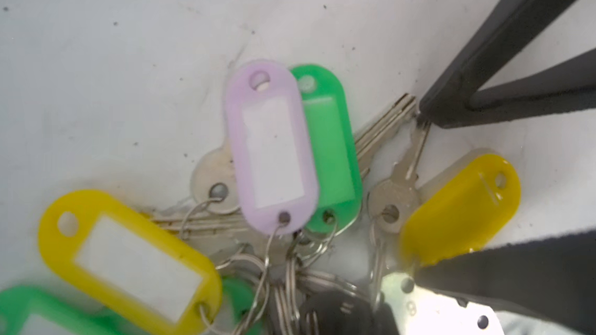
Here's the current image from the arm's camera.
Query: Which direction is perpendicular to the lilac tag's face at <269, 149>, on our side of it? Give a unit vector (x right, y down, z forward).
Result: [-0.13, -0.11, -0.99]
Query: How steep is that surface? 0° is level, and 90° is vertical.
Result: 7 deg
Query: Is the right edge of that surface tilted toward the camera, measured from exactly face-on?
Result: Yep
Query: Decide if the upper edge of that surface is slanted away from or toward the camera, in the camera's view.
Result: Away
